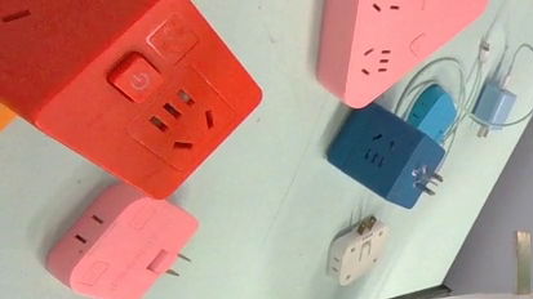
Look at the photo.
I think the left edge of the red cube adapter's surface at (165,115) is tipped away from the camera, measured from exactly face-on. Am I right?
Nope.
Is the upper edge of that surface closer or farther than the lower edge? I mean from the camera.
Closer.
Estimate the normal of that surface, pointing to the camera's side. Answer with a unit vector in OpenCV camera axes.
x=0.65, y=0.48, z=-0.59
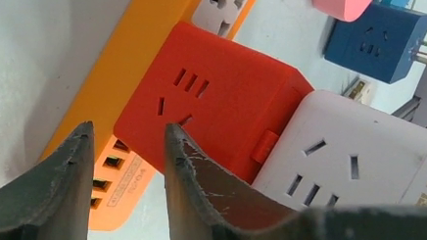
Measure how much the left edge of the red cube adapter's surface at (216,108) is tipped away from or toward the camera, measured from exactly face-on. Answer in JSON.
{"direction": "away", "degrees": 24}
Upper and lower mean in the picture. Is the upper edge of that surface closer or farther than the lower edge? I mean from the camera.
Farther.
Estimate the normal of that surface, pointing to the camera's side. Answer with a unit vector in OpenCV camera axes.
x=-0.40, y=-0.22, z=-0.89
